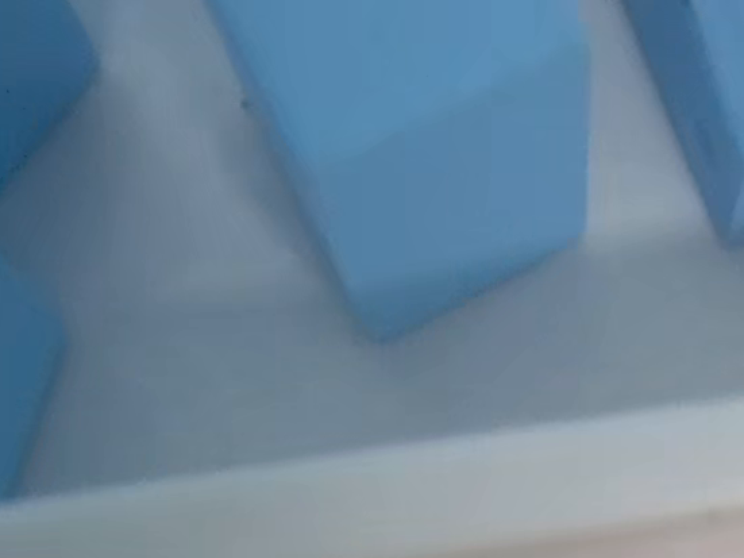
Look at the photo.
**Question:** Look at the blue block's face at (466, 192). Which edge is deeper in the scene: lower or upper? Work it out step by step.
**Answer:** Normal (right, down, forward): x=0.42, y=0.67, z=-0.61
Result: lower

